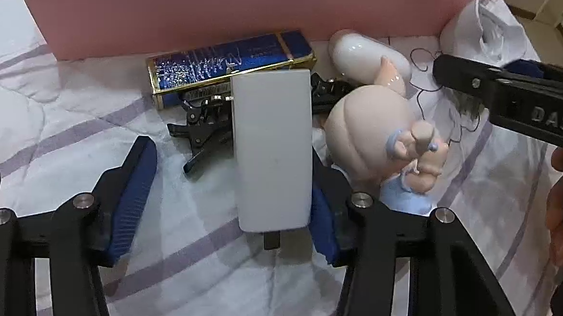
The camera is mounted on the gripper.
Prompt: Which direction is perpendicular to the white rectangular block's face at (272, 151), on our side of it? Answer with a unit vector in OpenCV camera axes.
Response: x=0.17, y=0.22, z=-0.96

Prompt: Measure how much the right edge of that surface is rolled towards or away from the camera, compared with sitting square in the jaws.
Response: 3° towards.

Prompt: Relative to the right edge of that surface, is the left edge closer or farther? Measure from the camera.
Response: Closer.

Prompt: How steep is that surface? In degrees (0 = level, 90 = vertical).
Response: 31°.

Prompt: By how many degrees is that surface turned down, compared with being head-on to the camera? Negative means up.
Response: 12

